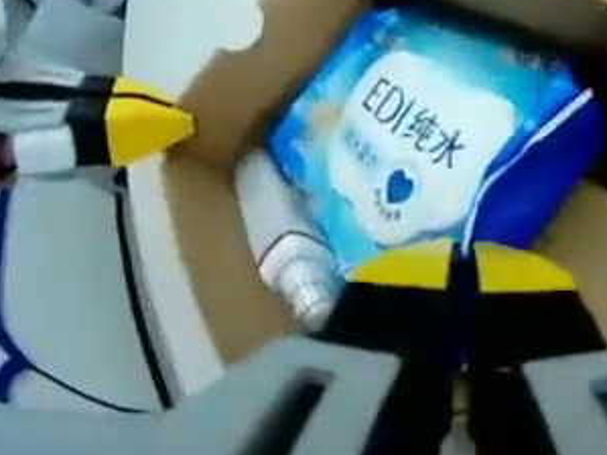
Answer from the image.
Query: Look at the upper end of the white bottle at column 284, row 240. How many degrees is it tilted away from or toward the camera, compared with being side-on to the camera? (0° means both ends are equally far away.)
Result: away by 39 degrees
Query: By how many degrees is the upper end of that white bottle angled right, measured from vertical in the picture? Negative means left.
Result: -26
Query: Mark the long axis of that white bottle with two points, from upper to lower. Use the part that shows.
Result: column 246, row 153 and column 329, row 323
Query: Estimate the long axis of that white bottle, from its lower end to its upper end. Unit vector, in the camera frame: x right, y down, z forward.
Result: [-0.36, -0.70, 0.61]
